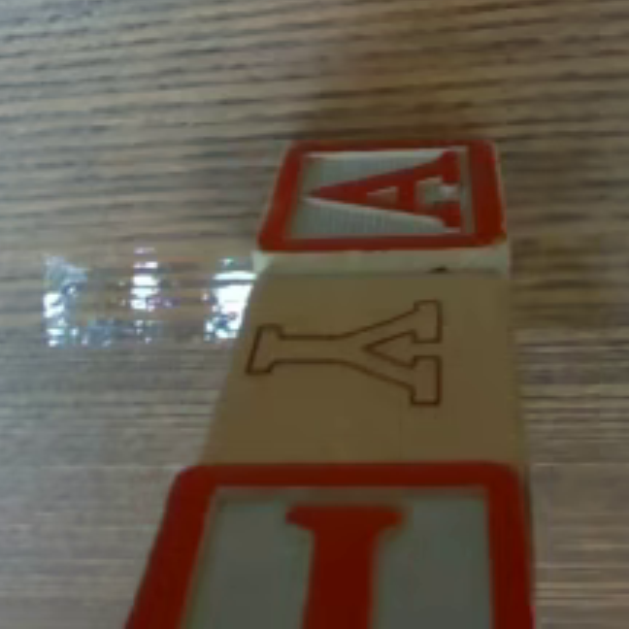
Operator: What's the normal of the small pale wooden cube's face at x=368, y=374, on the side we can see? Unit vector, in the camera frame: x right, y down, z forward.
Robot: [-0.09, -0.78, -0.62]
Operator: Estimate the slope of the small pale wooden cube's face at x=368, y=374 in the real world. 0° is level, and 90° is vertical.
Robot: 87 degrees.
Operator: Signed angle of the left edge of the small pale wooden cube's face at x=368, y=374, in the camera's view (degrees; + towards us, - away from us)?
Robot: -5
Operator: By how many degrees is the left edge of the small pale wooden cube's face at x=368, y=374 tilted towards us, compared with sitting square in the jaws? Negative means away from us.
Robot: -6
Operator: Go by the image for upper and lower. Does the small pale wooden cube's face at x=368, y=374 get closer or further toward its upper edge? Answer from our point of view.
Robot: Further.
